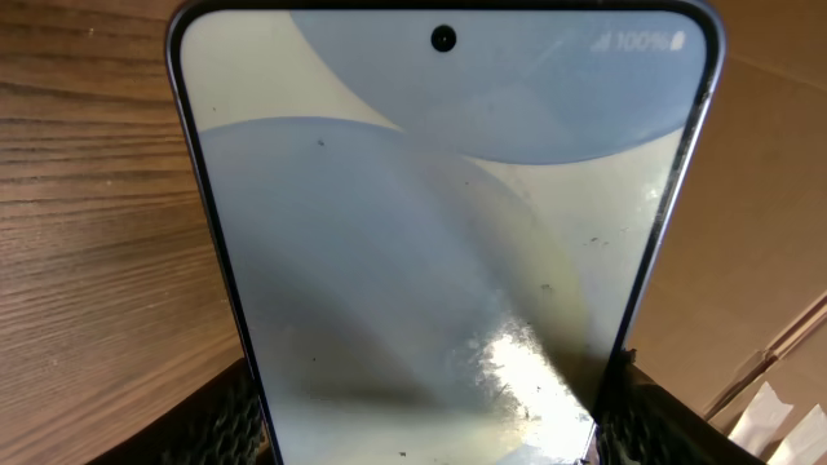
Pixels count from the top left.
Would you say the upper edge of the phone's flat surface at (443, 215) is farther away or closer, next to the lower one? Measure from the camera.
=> closer
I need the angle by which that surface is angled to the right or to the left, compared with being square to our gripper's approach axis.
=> 2 deg left
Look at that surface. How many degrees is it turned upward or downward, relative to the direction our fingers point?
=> 3 deg down
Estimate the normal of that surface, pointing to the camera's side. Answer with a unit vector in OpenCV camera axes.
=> [-0.05, 0.48, -0.88]
